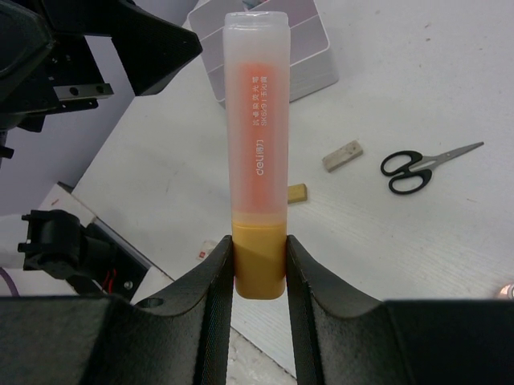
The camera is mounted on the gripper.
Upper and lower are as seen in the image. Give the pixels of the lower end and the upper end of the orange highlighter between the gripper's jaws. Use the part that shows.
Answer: (260, 299) and (254, 12)
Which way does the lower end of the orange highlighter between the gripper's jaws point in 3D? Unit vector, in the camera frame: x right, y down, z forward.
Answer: x=0.02, y=0.94, z=0.34
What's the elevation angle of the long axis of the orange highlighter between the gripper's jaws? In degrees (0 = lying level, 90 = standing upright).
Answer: 40 degrees
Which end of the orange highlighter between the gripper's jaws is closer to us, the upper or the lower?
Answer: the upper end
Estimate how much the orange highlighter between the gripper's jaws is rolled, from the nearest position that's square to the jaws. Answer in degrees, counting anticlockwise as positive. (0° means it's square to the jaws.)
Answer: 1
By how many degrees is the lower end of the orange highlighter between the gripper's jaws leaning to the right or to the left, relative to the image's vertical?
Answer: 1 degree to the right
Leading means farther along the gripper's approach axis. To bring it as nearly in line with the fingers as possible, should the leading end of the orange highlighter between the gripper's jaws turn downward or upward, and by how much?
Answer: turn it 60 degrees downward
